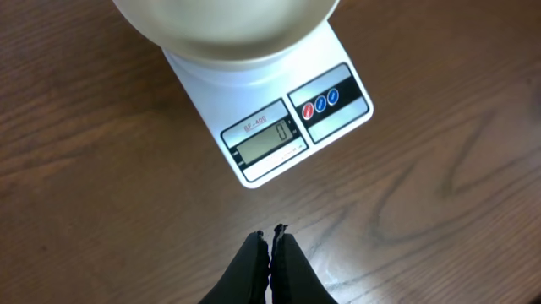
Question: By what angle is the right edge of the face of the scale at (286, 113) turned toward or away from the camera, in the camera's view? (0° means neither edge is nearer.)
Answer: 11 degrees away from the camera.

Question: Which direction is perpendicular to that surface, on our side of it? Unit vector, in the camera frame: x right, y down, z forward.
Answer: (0.14, 0.04, -0.99)

